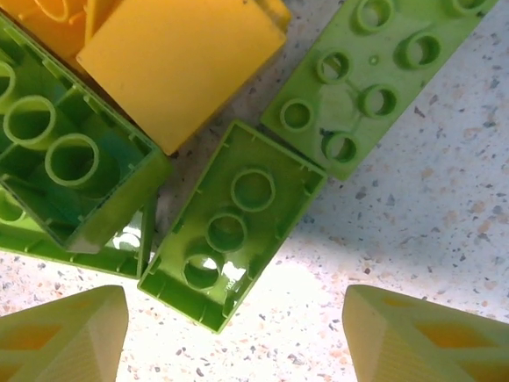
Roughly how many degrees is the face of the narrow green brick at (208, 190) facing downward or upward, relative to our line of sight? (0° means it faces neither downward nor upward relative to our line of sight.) 17 deg down
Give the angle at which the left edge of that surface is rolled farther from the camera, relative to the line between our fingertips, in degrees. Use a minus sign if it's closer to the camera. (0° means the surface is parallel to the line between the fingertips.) 5
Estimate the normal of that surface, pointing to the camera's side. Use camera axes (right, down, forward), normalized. [-0.03, 0.28, -0.96]
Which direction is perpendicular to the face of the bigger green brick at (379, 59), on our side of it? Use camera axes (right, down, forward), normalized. [-0.03, 0.28, -0.96]
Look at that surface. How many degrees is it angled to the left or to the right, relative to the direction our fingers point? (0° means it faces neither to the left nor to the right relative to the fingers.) 5 deg left
